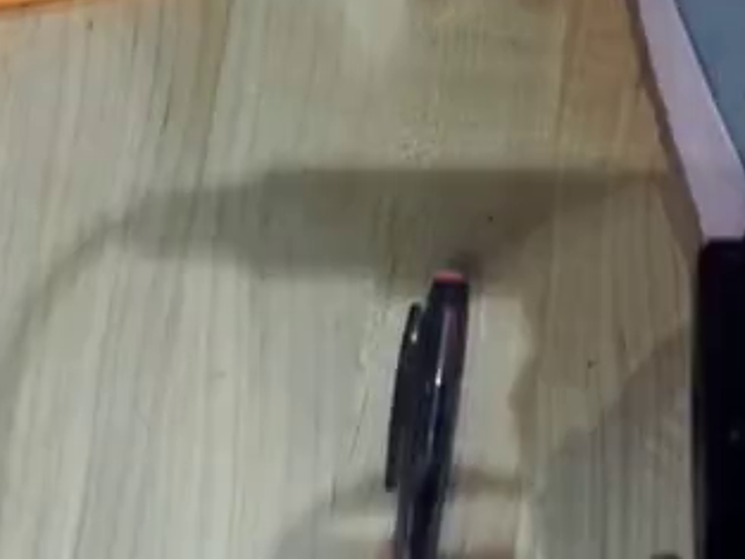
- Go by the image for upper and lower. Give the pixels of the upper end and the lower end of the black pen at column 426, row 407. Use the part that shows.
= column 440, row 271 and column 411, row 557
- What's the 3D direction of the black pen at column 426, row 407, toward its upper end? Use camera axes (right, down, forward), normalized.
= [0.08, -1.00, -0.04]
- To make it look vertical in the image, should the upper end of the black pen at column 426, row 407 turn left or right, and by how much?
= turn it left by 6°
